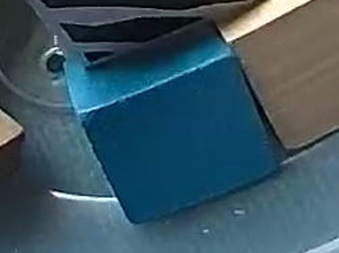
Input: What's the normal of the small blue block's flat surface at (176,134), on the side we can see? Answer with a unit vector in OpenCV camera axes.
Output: (0.18, 0.43, -0.88)
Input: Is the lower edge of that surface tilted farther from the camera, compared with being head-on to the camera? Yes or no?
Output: Yes.
